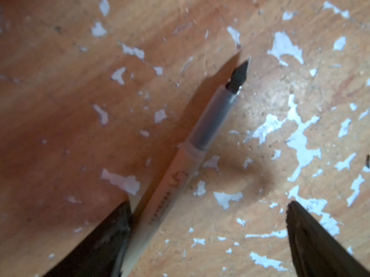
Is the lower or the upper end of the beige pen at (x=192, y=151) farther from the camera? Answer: the lower end
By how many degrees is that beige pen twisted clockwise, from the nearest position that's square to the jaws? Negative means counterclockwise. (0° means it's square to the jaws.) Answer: 34
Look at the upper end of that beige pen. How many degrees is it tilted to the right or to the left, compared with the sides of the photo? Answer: 32 degrees to the right
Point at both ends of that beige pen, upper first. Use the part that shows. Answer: (x=250, y=58) and (x=117, y=273)
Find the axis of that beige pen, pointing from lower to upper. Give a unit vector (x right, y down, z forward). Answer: (0.51, -0.79, -0.33)
